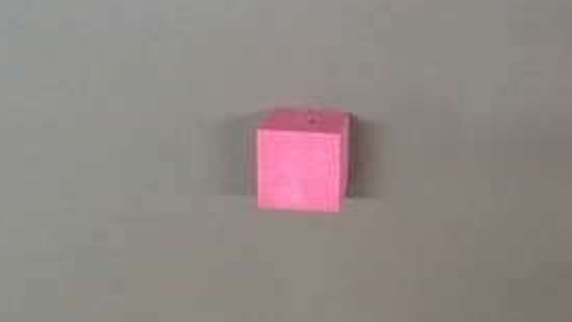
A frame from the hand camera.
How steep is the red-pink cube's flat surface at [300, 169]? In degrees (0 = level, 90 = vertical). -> 0 degrees
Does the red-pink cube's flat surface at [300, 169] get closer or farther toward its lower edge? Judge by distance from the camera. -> farther
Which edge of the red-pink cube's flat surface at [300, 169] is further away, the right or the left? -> left
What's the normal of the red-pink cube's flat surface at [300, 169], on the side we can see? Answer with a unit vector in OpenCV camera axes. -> x=-0.17, y=0.30, z=-0.94
